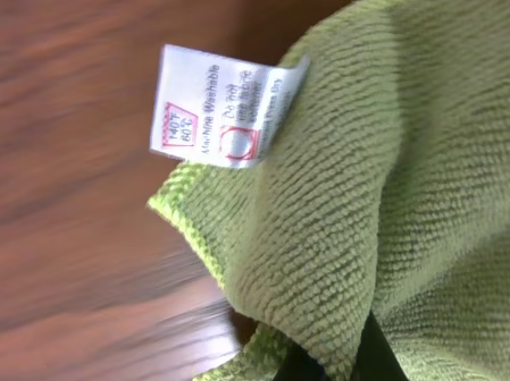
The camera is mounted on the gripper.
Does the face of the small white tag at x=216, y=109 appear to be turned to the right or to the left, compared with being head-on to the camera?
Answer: Left
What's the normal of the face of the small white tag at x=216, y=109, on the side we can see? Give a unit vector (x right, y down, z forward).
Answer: x=-0.37, y=0.18, z=-0.91
